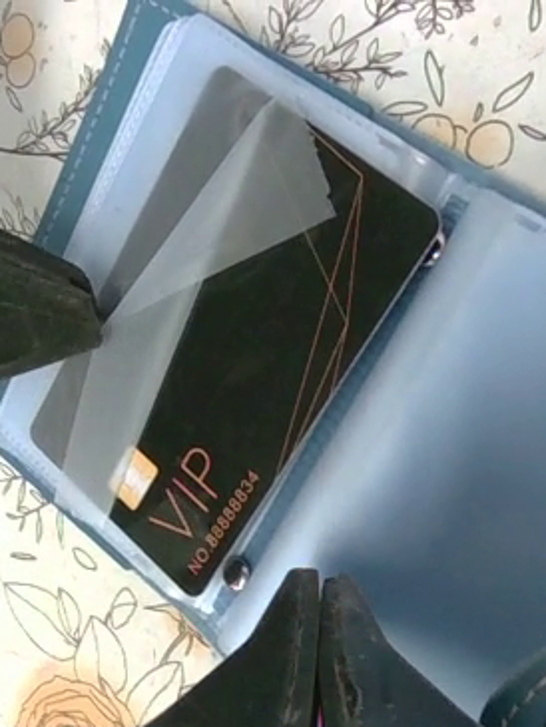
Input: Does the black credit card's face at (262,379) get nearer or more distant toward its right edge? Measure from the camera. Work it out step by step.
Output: Normal (right, down, forward): (-0.47, -0.02, -0.88)
Result: nearer
